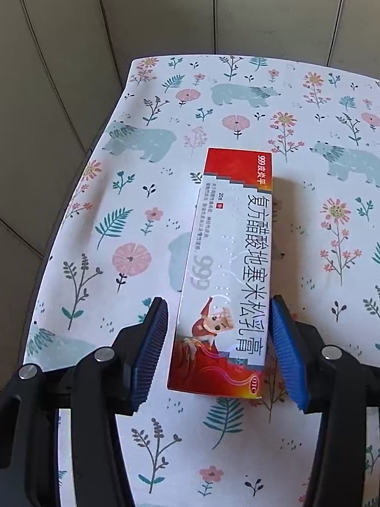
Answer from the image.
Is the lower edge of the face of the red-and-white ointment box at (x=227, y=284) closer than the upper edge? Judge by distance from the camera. Yes
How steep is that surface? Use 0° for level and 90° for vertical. 1 deg
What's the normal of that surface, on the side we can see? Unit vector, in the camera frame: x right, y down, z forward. x=-0.10, y=-0.40, z=-0.91
